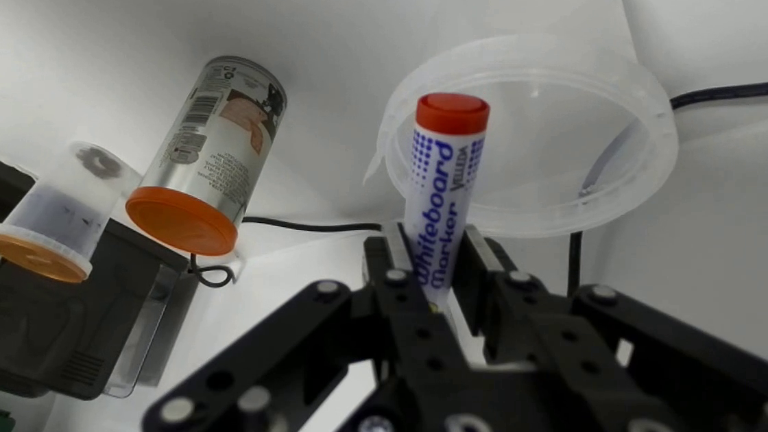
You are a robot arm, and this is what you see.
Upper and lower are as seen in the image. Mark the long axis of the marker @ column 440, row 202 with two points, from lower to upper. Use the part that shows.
column 427, row 309 and column 453, row 93
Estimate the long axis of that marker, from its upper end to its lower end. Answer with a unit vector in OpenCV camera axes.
(-0.03, 0.81, 0.59)
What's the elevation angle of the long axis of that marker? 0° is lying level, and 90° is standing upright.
23 deg.
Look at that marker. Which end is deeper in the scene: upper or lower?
Lower.
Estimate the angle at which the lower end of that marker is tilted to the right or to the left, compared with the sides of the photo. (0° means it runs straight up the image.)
Left by 7 deg.
